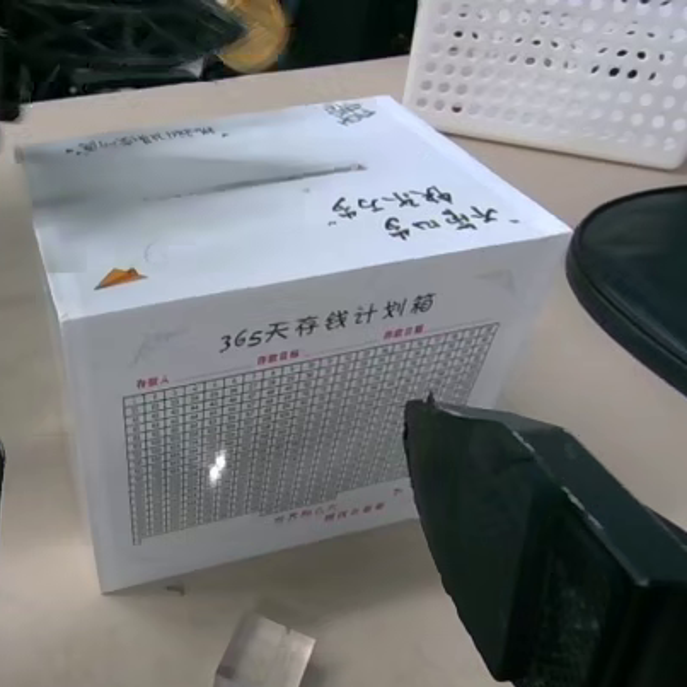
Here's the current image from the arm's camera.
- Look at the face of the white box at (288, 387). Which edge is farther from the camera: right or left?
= the right edge
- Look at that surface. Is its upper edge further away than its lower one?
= no
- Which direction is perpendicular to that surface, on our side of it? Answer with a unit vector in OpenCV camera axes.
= [0.45, 0.54, -0.71]
